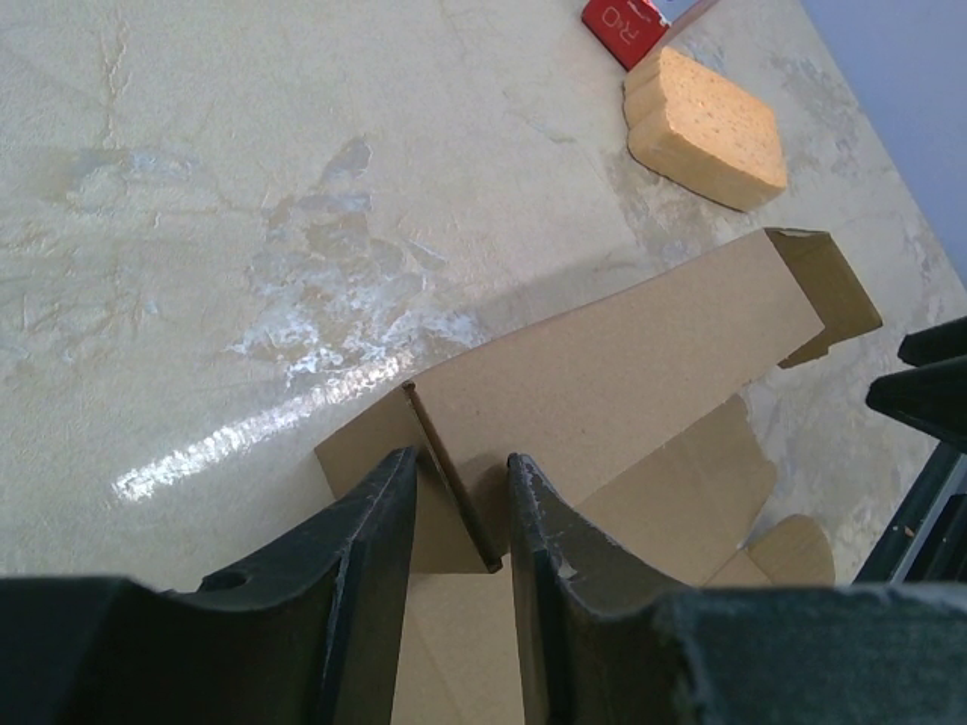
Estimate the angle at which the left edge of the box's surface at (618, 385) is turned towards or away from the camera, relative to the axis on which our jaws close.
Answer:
26° towards
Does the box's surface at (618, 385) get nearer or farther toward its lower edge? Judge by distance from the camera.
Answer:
Nearer
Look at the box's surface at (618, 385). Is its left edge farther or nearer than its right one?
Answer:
Nearer
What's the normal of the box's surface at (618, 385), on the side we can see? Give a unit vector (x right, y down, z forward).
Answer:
(0.43, -0.34, -0.83)
